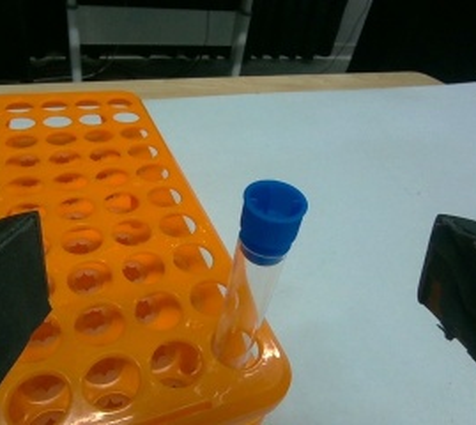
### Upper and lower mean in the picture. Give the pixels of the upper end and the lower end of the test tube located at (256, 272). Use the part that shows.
(282, 182) and (228, 366)

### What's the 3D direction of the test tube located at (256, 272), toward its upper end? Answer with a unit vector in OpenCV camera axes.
(0.16, -0.75, -0.64)

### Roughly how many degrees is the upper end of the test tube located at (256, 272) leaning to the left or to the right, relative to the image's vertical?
16° to the right

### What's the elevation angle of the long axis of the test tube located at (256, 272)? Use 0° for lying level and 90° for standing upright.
88°

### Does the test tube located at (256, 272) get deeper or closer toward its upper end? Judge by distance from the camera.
closer

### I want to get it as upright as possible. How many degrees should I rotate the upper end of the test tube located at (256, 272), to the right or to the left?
turn it 2° to the right

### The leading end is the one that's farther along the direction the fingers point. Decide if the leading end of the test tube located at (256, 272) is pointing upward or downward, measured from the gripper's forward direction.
downward

